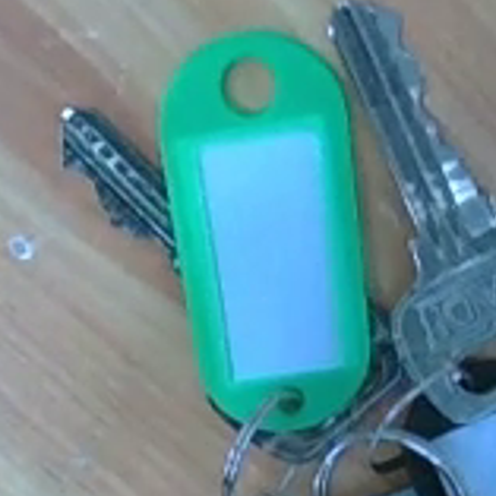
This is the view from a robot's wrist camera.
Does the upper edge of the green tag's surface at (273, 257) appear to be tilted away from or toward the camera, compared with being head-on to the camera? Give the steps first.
Normal (right, down, forward): [0.06, 0.26, -0.96]
Result: toward
